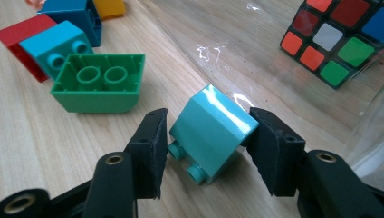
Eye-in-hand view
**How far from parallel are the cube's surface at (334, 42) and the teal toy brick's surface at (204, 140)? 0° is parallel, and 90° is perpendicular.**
45°

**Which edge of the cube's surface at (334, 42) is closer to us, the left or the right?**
Right

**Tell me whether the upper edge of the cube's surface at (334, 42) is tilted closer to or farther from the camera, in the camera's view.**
Closer

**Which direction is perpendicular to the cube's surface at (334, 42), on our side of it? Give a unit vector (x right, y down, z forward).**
(-0.79, 0.50, -0.37)

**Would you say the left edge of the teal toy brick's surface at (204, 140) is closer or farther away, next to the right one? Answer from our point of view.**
Farther away

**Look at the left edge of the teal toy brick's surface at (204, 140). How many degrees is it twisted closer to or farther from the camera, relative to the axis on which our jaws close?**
Farther by 30°

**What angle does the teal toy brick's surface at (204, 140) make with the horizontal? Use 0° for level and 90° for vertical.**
44°

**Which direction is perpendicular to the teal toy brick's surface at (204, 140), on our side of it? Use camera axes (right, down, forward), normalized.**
(-0.49, -0.01, -0.87)

